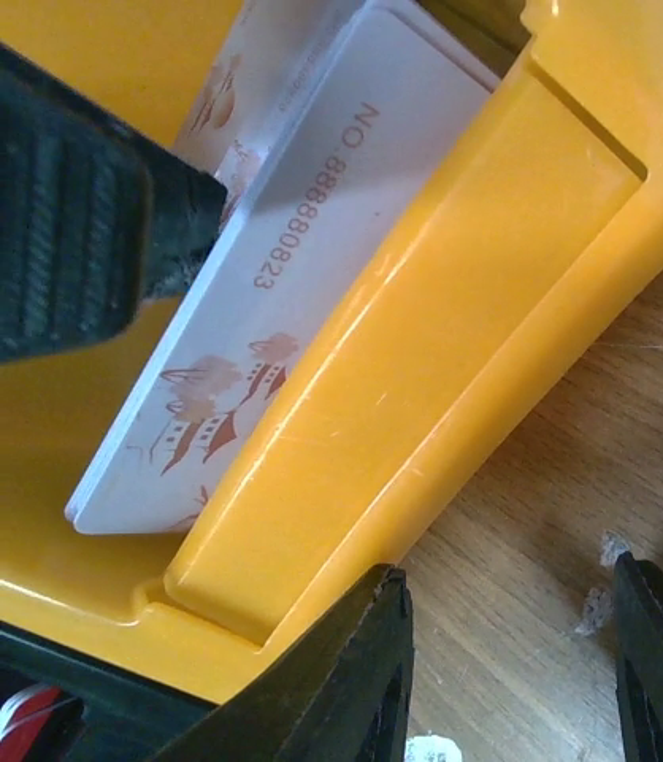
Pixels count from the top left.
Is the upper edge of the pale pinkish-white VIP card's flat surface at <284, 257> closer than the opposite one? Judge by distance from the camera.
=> yep
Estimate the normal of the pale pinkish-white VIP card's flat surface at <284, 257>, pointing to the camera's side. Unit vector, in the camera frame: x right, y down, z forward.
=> (0.19, 0.58, -0.79)
